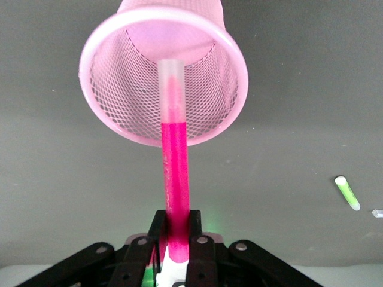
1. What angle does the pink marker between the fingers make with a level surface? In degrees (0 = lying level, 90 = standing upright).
38°
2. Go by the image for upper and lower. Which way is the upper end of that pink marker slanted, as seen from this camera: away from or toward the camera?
toward
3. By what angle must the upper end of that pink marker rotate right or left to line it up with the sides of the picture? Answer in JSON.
{"turn": "right", "degrees": 2}
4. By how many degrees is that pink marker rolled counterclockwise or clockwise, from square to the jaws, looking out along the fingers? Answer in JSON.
{"direction": "none", "degrees": 0}
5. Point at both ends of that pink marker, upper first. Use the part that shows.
(172, 59) and (179, 262)
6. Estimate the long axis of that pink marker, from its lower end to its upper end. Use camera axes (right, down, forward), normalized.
[-0.02, -0.98, -0.19]
